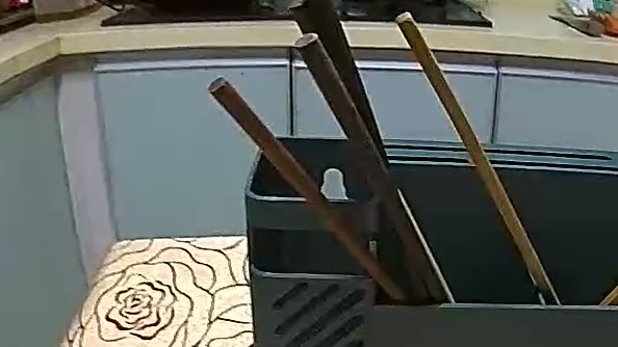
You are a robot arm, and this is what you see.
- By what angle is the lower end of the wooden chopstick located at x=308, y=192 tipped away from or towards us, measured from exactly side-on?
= away by 35°
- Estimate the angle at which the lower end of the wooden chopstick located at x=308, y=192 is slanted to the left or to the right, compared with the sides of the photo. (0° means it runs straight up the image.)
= right by 40°
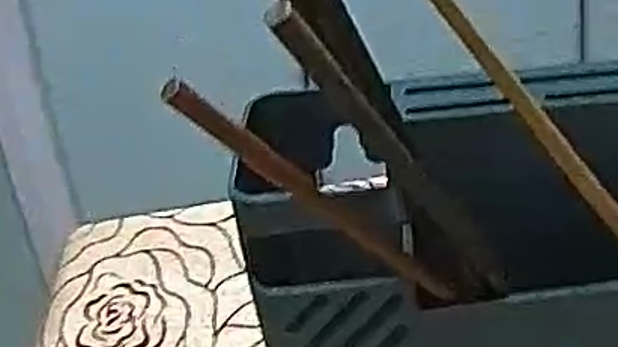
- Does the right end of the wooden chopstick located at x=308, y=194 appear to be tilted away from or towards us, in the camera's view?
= away
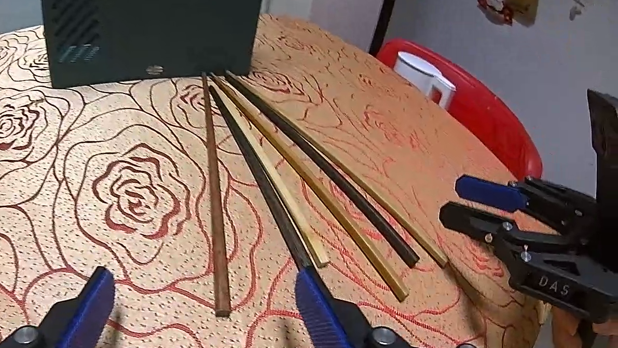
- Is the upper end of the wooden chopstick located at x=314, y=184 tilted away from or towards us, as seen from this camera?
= away
